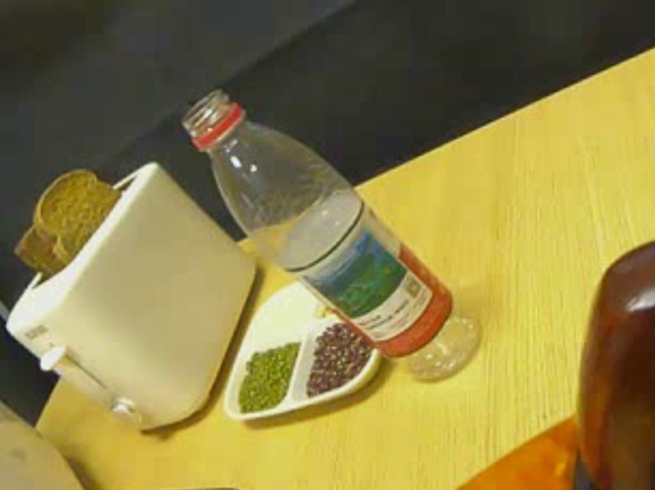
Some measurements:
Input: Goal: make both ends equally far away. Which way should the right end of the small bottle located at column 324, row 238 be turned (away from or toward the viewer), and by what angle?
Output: Turn it 17° toward the viewer
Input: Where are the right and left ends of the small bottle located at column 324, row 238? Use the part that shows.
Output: column 462, row 364 and column 198, row 102
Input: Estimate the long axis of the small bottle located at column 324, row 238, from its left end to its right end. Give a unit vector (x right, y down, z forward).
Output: x=0.65, y=0.71, z=0.28
